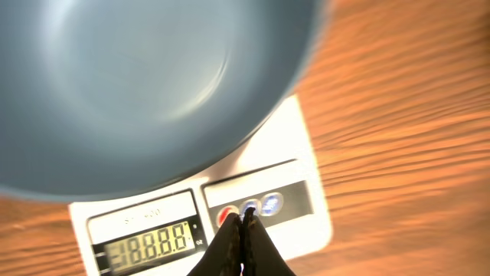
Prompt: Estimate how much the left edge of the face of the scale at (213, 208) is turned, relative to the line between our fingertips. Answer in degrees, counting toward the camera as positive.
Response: 5

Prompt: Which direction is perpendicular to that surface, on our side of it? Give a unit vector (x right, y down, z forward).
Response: (0.09, -0.01, -1.00)

